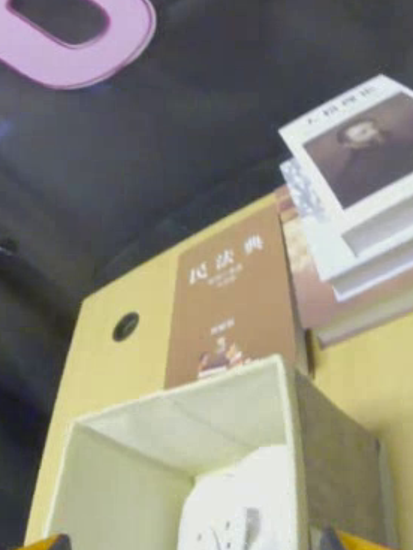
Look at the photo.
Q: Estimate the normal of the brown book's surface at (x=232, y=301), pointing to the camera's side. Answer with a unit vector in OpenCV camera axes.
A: (-0.63, -0.60, -0.50)
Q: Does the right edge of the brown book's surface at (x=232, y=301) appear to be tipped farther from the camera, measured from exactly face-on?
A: No
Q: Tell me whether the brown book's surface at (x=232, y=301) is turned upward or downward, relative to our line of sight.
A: Upward
